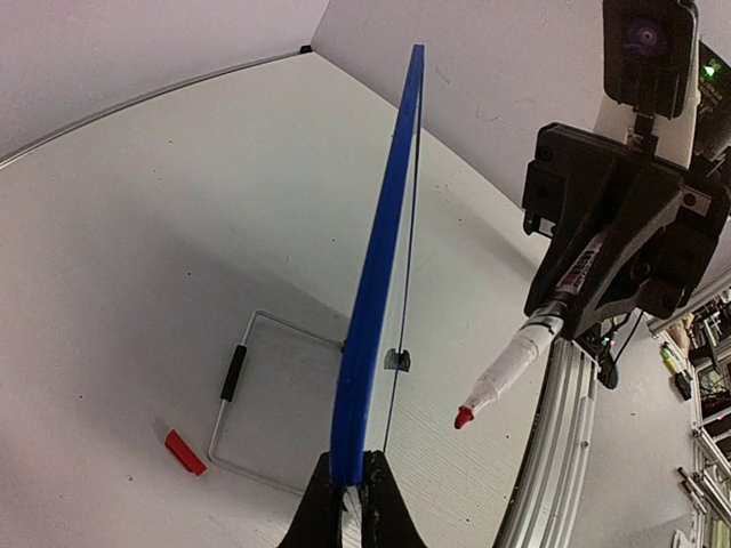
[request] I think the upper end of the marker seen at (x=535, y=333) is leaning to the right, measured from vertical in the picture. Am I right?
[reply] Yes
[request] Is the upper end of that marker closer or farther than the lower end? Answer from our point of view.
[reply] Farther
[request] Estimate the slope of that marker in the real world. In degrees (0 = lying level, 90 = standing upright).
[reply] 19°
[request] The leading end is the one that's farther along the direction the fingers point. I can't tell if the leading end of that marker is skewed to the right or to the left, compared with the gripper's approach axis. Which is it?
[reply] Right
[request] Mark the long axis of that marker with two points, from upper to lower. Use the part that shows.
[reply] (x=605, y=231) and (x=456, y=428)
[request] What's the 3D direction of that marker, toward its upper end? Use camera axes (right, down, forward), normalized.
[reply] x=0.72, y=-0.57, z=0.40
